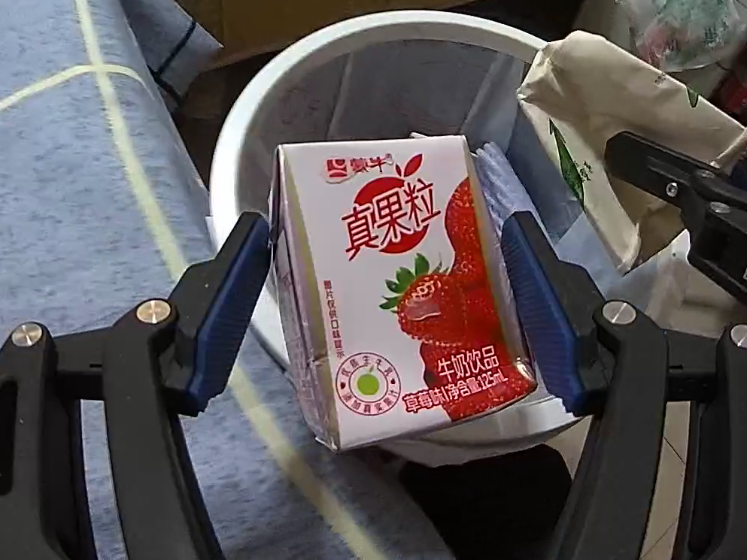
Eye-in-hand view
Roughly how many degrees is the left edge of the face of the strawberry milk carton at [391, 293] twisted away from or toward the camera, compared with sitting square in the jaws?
13 degrees toward the camera
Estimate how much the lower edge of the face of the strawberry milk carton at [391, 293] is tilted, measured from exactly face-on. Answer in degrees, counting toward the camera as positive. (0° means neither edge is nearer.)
7
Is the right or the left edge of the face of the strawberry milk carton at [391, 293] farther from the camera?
the right edge
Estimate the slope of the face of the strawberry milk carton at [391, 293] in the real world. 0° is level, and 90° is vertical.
13 degrees
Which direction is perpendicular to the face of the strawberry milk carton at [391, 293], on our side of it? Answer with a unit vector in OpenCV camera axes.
x=0.22, y=-0.15, z=-0.96
